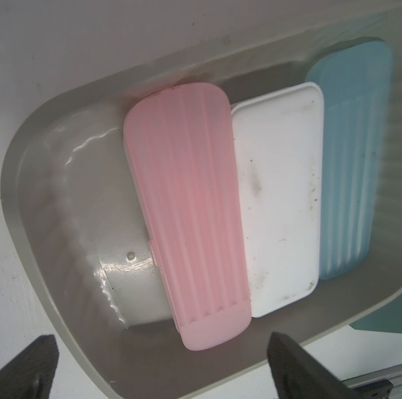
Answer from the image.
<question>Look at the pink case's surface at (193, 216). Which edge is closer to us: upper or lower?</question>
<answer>The upper edge.</answer>
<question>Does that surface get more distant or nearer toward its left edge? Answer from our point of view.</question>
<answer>Nearer.</answer>
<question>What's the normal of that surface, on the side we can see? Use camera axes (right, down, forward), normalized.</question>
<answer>x=0.45, y=0.29, z=-0.85</answer>
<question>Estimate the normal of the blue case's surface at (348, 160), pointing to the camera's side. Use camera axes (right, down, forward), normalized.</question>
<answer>x=0.44, y=0.31, z=-0.84</answer>
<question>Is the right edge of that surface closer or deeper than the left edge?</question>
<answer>Deeper.</answer>
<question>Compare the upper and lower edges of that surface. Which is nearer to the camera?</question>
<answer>The upper edge.</answer>
